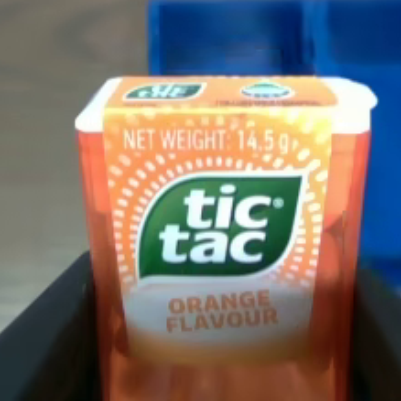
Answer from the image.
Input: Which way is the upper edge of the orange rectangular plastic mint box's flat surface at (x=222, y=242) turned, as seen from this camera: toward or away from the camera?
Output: toward
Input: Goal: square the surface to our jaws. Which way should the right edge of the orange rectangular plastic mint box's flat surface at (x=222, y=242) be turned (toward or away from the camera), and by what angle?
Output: turn it toward the camera by 4 degrees
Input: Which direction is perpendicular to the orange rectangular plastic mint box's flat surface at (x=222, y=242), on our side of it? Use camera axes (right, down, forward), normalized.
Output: x=-0.01, y=0.43, z=-0.90
